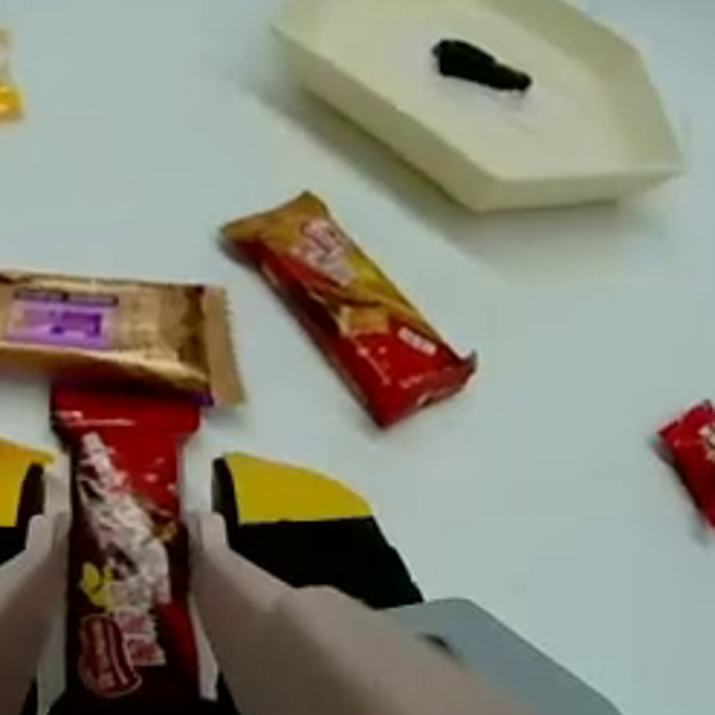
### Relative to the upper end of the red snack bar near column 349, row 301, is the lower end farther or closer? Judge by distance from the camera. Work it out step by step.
Ends: lower column 435, row 412; upper column 260, row 192
Axis, upper to lower (right, down, forward): (0.57, 0.75, -0.32)
Result: closer

